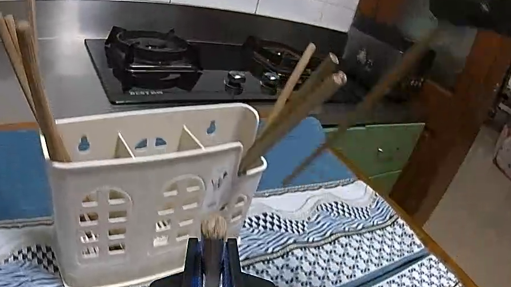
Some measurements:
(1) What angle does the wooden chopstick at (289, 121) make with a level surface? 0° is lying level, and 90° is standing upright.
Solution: 63°
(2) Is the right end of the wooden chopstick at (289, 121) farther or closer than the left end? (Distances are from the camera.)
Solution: closer
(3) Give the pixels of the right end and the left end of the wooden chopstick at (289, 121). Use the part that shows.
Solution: (342, 72) and (235, 170)
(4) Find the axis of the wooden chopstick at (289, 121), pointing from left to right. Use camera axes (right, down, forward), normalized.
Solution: x=0.52, y=-0.49, z=-0.69
